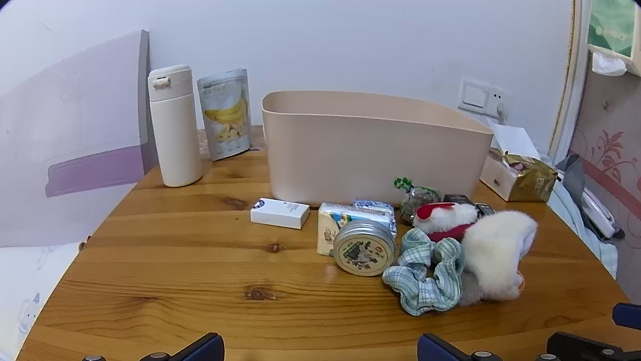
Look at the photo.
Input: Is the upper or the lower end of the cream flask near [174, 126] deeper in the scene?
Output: The lower end.
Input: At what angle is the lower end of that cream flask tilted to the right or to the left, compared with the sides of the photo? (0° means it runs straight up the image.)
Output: To the right by 8 deg.
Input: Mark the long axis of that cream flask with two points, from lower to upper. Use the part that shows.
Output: [184, 186] and [168, 67]
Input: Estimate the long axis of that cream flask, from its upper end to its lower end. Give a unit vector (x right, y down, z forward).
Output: [-0.05, 0.90, 0.43]
